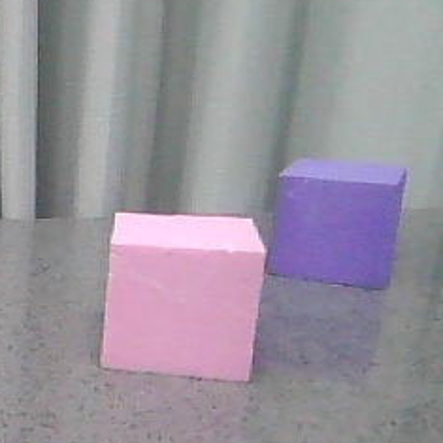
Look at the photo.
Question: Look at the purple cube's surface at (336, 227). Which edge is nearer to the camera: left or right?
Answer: Right

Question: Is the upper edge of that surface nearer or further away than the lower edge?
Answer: Nearer

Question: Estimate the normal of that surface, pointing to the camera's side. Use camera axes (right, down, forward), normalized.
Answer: (-0.25, 0.21, -0.95)

